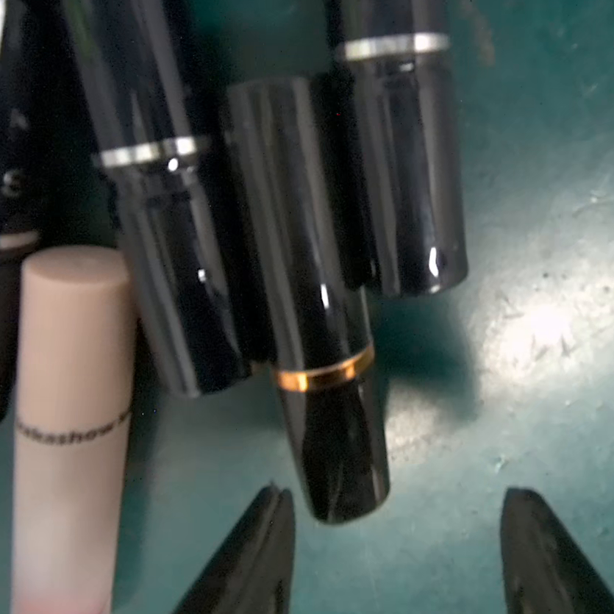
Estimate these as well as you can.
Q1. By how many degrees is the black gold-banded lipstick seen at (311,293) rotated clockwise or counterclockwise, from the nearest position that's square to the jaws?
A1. 8° CCW

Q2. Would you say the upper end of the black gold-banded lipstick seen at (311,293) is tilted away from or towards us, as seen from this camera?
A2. towards

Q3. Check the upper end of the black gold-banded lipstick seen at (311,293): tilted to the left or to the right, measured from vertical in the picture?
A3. left

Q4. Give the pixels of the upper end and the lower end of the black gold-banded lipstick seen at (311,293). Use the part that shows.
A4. (273,78) and (352,519)

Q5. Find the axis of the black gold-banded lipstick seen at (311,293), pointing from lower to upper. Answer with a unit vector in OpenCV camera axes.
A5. [-0.19, -0.93, -0.31]

